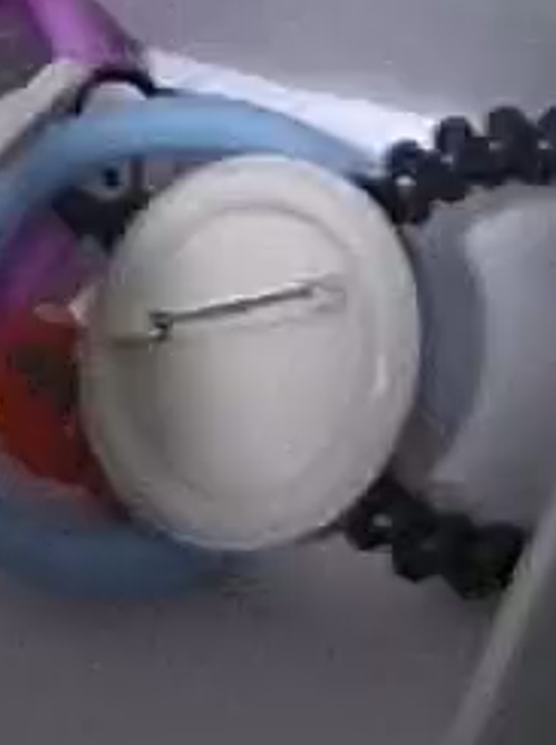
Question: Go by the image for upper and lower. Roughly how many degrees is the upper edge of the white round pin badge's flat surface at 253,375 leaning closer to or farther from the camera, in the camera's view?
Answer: 4° farther

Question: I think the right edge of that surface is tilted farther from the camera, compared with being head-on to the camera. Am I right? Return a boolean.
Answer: false

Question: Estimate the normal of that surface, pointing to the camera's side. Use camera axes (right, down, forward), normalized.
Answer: x=-0.50, y=-0.06, z=-0.86

